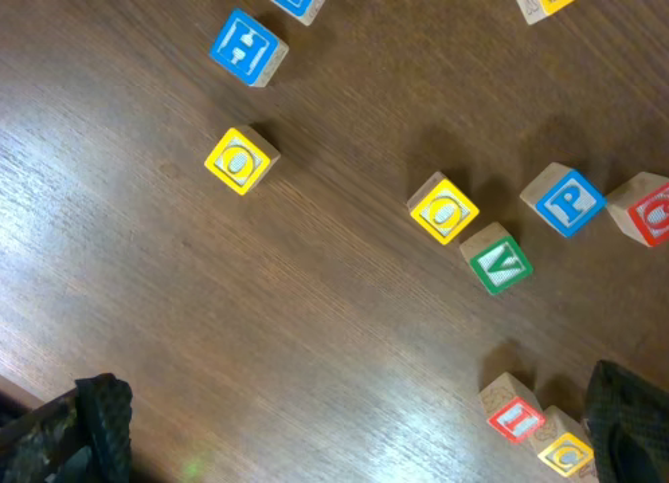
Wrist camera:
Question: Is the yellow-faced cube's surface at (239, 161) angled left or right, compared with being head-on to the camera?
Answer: Left.

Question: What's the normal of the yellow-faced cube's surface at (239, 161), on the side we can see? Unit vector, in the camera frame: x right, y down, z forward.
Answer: x=-0.12, y=0.30, z=-0.95

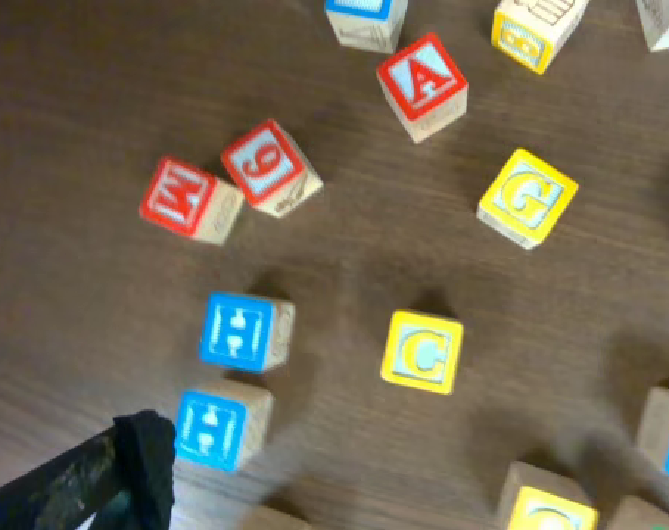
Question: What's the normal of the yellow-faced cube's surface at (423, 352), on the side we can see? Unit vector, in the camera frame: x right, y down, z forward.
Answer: x=-0.26, y=-0.05, z=-0.96

